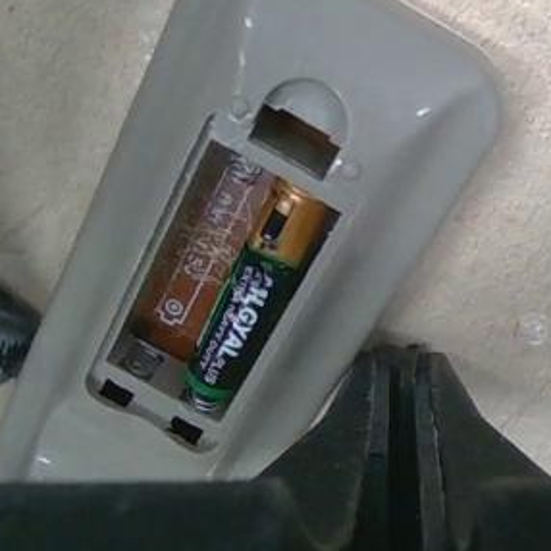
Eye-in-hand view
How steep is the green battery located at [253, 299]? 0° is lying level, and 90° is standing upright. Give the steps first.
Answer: Ends: upper [305, 192]; lower [198, 410]
Axis, lower to upper (right, down, forward): (0.38, -0.78, -0.50)
Up: (-0.27, 0.45, -0.85)
Result: 1 deg
